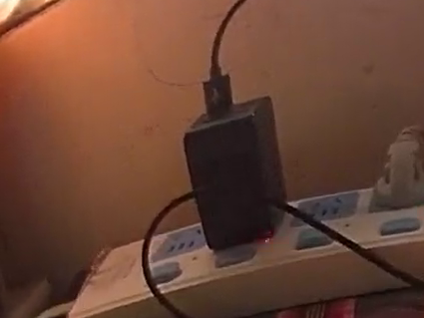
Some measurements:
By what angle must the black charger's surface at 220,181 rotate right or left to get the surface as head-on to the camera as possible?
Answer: Turn it 9° right
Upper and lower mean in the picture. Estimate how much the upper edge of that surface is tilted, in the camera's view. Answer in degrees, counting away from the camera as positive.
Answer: -20
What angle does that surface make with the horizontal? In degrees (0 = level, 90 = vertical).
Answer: 89°
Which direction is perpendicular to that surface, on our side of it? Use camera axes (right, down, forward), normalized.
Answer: (-0.17, 0.30, -0.94)
